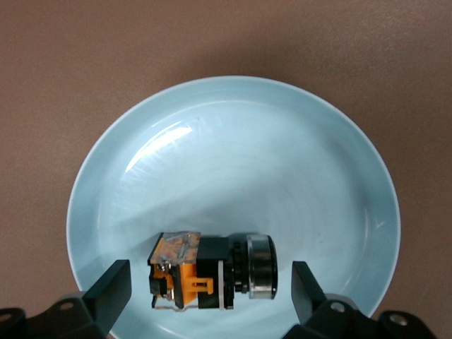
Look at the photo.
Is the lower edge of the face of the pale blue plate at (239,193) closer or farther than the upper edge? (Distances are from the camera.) Farther
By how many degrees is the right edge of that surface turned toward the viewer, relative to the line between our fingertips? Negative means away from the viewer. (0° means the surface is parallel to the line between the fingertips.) 1
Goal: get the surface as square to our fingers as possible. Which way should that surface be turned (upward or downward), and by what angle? Turn it upward by 9 degrees
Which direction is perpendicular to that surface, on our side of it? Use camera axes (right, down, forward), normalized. x=-0.02, y=0.23, z=-0.97
